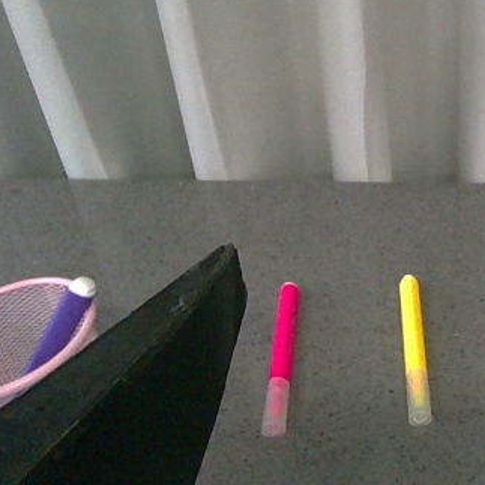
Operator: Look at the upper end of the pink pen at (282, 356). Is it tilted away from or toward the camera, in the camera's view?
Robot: Away from the camera.
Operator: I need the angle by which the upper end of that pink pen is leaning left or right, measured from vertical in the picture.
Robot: 6 degrees right.
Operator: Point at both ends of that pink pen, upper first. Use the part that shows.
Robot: (290, 282) and (273, 436)
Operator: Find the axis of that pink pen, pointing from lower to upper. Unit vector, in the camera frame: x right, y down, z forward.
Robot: (0.13, -0.68, 0.72)
